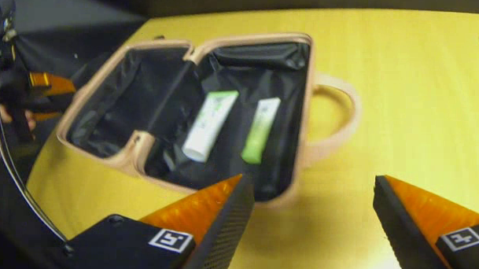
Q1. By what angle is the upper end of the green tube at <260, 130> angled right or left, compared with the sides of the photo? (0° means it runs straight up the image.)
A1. Right by 19°.

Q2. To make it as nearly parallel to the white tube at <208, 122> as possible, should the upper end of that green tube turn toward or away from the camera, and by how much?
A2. Turn it away from the camera by 5°.

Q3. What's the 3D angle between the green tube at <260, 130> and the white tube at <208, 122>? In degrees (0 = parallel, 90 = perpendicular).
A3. 5°.

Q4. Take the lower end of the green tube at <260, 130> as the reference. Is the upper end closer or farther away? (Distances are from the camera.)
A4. Farther away.

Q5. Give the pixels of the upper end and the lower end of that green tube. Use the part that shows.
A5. <272, 96> and <248, 163>

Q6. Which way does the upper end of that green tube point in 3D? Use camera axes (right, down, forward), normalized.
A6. [0.31, -0.85, 0.43]

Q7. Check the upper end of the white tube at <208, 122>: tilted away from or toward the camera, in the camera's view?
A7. Away.

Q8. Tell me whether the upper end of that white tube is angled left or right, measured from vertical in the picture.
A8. Right.

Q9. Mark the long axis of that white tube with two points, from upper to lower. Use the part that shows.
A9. <228, 87> and <190, 158>

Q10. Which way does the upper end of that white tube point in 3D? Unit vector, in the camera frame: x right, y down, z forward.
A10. [0.30, -0.81, 0.50]

